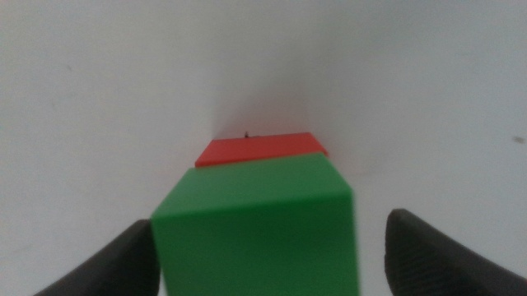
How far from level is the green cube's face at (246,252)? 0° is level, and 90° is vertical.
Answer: 7°
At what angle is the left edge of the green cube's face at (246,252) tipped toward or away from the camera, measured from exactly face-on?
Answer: 3° toward the camera
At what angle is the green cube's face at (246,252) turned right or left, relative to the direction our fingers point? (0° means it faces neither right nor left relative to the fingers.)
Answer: 6° right
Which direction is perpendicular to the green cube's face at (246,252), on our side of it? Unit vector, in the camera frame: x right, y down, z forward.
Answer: x=0.09, y=0.04, z=-0.99
